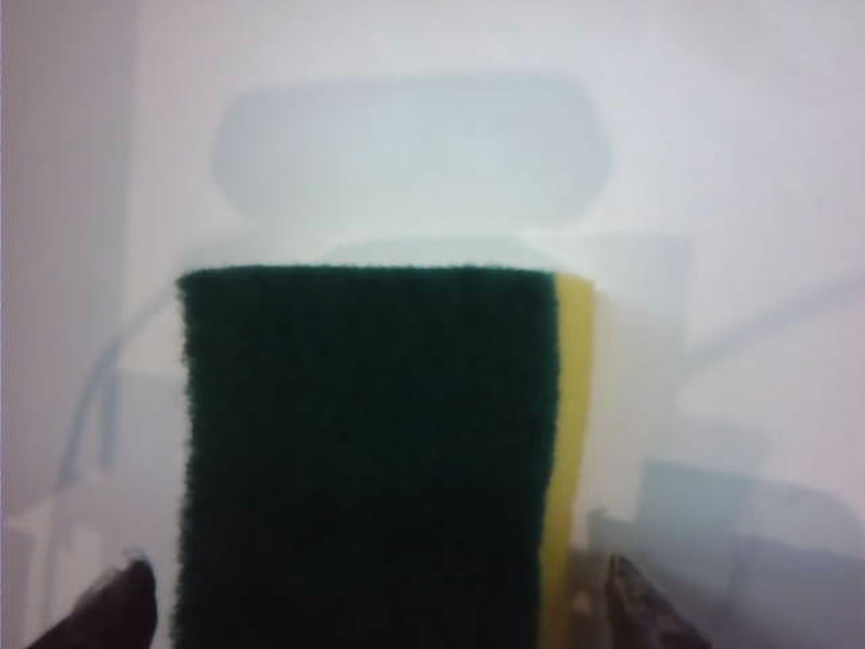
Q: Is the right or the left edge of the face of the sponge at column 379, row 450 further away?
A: left
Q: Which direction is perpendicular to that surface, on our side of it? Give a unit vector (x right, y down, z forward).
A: x=-0.40, y=0.02, z=-0.92
